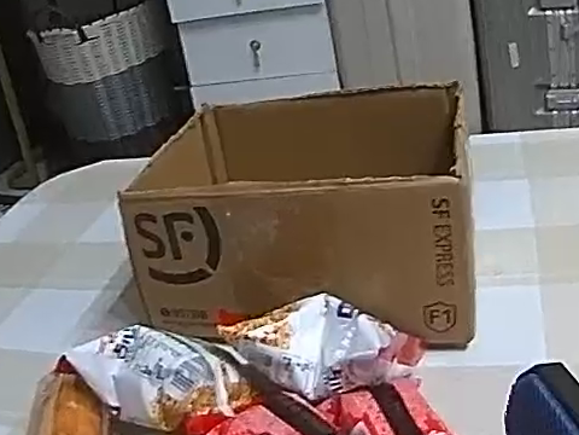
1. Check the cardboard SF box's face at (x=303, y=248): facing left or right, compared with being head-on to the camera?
Left.
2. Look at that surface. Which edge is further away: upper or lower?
Lower.
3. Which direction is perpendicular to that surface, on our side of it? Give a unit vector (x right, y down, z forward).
x=-0.25, y=0.47, z=-0.85
